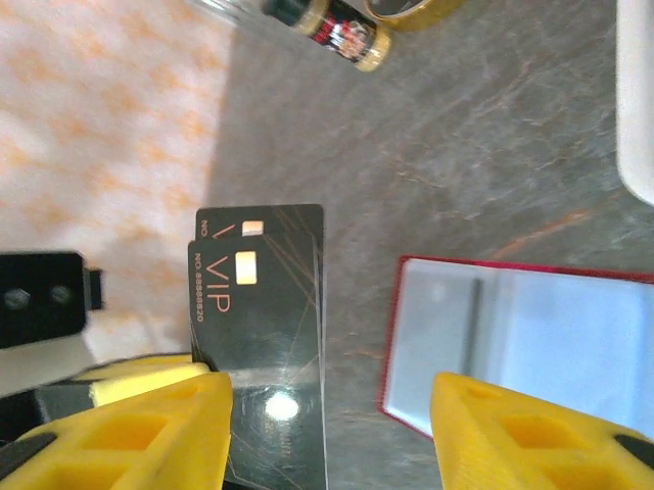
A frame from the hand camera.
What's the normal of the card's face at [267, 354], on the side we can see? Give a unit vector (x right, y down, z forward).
[-0.41, -0.02, -0.91]
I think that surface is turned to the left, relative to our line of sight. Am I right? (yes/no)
yes
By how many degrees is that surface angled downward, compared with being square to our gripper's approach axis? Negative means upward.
-28
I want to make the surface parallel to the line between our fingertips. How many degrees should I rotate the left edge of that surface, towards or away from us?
turn it 24° towards us
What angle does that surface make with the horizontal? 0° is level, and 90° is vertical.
32°
